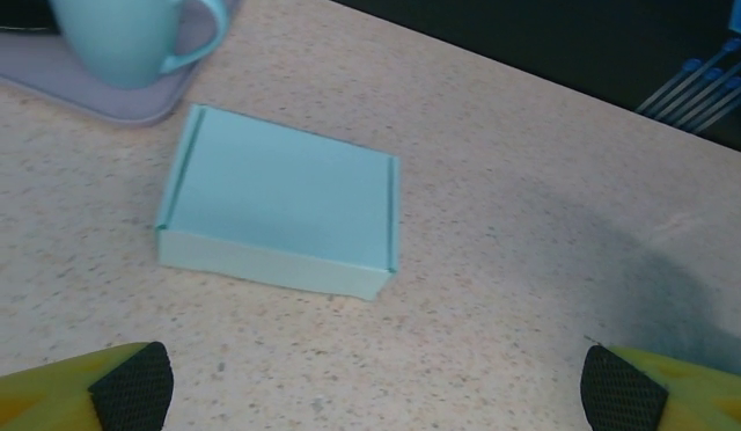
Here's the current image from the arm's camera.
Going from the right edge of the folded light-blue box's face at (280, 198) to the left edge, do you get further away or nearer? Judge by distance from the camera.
nearer
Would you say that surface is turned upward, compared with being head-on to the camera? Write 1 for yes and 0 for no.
1
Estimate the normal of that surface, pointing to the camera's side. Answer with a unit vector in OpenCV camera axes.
(0.35, -0.48, -0.80)
